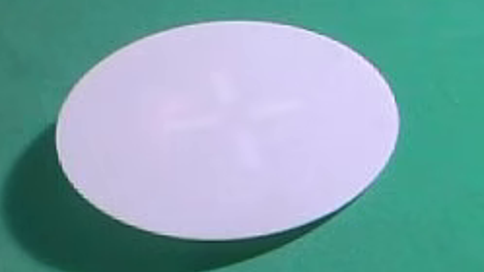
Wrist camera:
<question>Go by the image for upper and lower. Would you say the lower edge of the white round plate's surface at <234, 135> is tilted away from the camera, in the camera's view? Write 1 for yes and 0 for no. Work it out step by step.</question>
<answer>Normal (right, down, forward): [-0.10, -0.75, -0.66]
Result: 0</answer>
